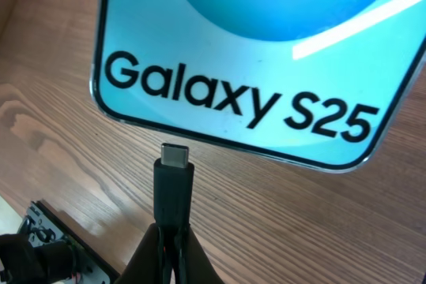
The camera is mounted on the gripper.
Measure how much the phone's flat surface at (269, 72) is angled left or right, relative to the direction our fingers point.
Left by 9 degrees.
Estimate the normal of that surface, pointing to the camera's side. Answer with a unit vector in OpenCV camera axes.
(0.00, 0.24, -0.97)
